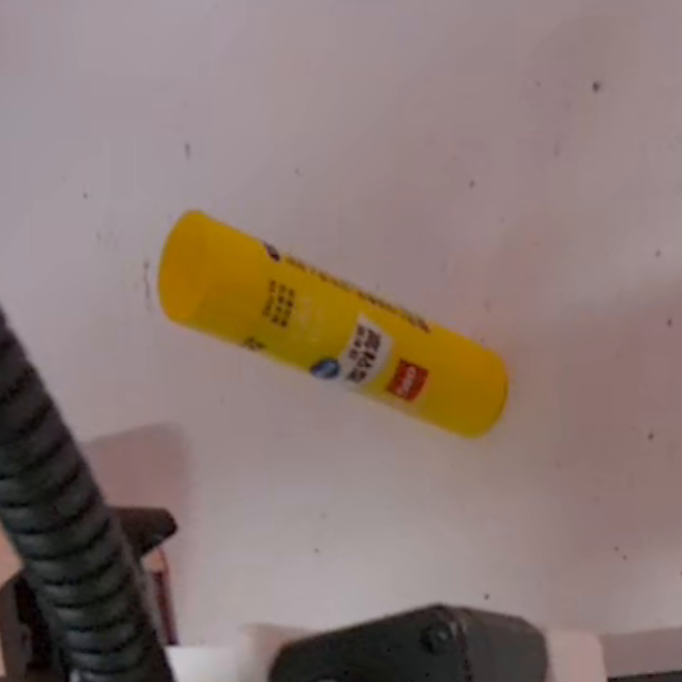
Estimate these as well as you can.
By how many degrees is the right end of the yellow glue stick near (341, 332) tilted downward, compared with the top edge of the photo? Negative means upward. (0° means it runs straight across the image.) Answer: 25
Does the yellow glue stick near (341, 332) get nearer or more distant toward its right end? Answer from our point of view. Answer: more distant
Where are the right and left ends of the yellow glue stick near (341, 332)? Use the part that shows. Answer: (503, 407) and (162, 250)
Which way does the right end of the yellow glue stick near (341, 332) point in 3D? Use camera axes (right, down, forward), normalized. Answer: [0.80, 0.30, 0.52]
